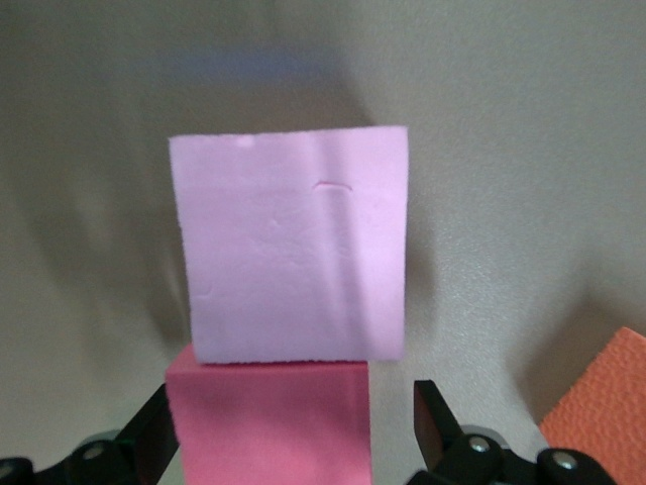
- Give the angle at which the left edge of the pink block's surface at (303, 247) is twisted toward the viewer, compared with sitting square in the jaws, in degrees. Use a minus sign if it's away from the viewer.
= -4
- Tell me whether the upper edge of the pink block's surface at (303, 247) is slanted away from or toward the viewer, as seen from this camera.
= Toward
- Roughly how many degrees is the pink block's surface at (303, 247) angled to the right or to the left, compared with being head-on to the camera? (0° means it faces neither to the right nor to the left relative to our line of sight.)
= 6 degrees left
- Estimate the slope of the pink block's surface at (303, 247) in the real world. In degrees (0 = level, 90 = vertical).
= 0 degrees
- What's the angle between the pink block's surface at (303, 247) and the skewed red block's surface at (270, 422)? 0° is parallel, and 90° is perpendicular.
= 0 degrees
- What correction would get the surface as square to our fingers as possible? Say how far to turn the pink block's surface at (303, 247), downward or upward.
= Turn it 7 degrees up
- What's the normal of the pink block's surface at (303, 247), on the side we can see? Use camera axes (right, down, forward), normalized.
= x=-0.06, y=0.23, z=-0.97
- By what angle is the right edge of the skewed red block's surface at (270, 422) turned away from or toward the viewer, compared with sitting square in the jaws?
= 4 degrees toward
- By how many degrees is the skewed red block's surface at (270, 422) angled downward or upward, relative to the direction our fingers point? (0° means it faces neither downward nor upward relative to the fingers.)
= 7 degrees down
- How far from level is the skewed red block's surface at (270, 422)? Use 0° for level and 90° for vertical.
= 0 degrees
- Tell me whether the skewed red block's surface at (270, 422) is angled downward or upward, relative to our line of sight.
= Down
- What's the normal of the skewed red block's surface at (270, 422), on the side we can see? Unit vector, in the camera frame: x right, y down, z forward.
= x=-0.06, y=0.23, z=-0.97
